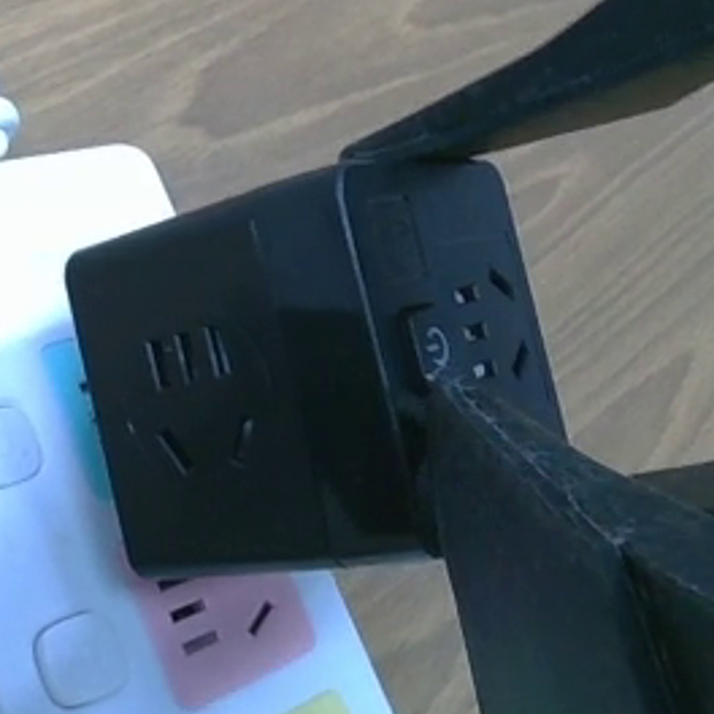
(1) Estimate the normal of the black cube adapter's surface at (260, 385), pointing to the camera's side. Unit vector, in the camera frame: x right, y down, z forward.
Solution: [-0.46, 0.15, -0.88]
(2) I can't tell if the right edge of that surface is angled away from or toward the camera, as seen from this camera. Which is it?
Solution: toward
